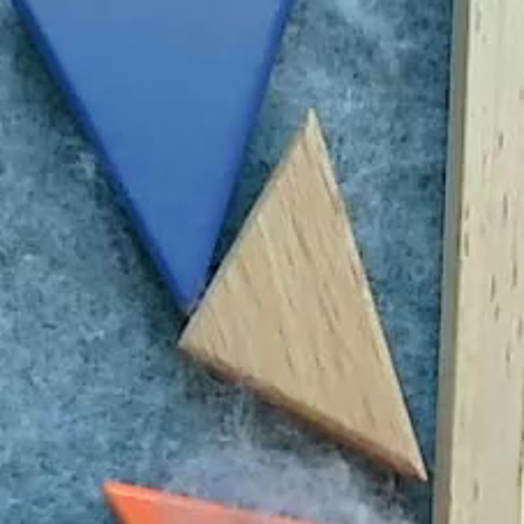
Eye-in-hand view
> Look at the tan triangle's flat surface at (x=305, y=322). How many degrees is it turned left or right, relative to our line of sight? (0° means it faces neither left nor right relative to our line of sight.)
Right by 6 degrees.
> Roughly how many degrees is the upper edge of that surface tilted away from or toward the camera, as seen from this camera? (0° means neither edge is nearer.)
Away from the camera by 12 degrees.
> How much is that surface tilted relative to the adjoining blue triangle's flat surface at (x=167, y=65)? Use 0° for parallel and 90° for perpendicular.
3 degrees.
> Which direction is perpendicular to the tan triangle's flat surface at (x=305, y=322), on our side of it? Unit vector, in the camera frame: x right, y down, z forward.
x=0.06, y=-0.27, z=-0.96
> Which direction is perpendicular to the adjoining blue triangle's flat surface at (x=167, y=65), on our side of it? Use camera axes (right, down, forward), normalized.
x=0.11, y=-0.26, z=-0.96
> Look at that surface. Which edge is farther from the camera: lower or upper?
The upper edge.
